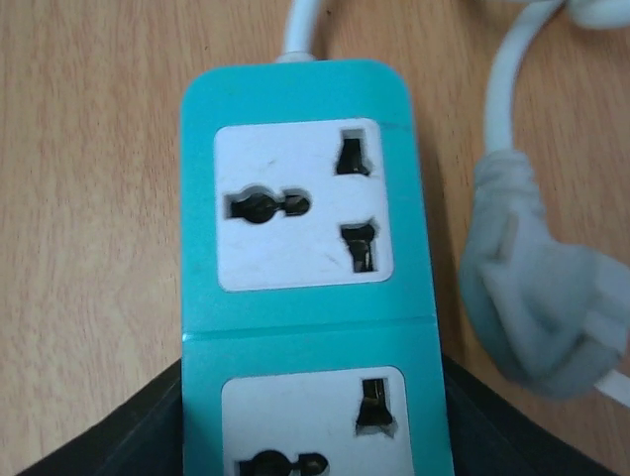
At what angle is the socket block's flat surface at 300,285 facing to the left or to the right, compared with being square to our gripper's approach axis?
2° to the right

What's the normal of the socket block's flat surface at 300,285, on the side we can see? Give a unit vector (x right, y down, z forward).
[0.02, -0.17, -0.98]

